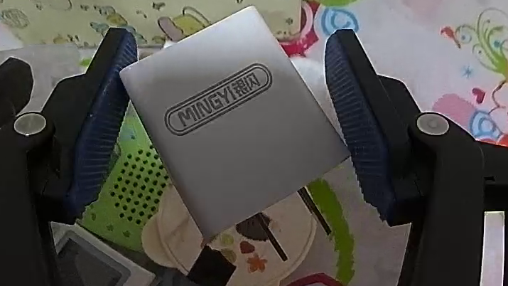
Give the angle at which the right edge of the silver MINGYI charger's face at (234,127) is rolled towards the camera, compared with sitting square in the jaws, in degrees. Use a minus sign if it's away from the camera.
1
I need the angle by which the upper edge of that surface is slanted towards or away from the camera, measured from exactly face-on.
7 degrees away from the camera
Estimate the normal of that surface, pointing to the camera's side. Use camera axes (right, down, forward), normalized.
x=0.03, y=-0.08, z=-1.00
